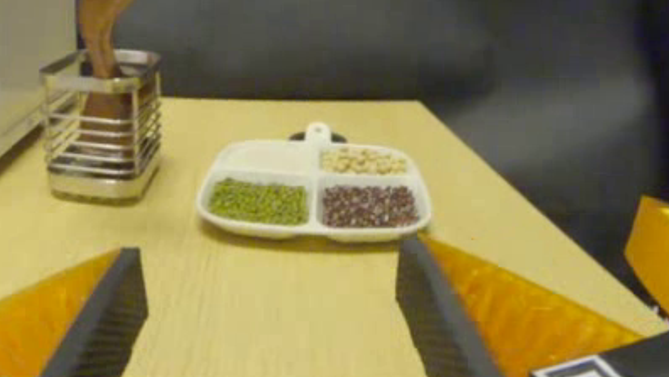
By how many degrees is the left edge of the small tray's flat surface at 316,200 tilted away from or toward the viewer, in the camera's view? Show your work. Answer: Normal (right, down, forward): x=0.07, y=-0.87, z=-0.49
Result: toward by 6 degrees
